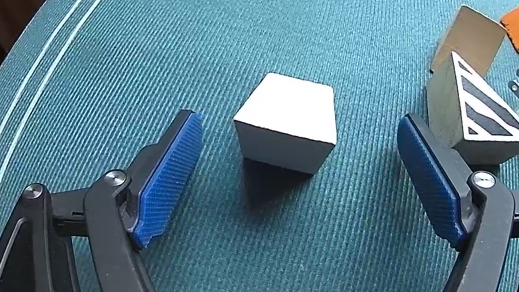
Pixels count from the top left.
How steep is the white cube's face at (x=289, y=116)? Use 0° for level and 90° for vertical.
19°

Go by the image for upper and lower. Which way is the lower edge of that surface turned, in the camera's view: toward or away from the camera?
toward

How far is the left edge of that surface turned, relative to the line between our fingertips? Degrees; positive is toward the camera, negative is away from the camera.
6

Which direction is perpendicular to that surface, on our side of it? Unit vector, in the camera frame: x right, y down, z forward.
[0.03, -0.60, -0.80]

